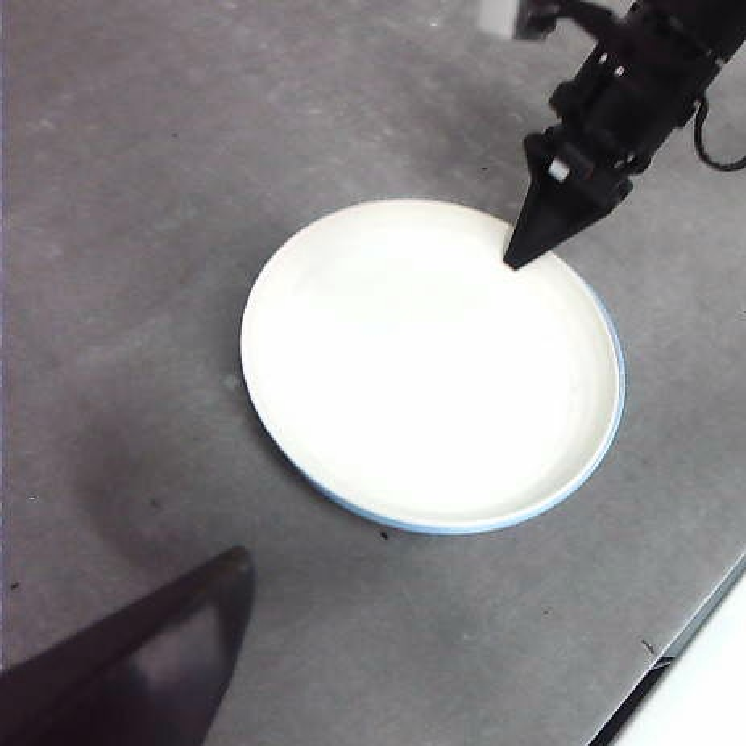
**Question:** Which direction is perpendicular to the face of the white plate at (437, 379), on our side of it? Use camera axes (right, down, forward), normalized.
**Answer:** x=0.04, y=-0.46, z=-0.89

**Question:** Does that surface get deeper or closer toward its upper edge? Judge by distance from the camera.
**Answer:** deeper

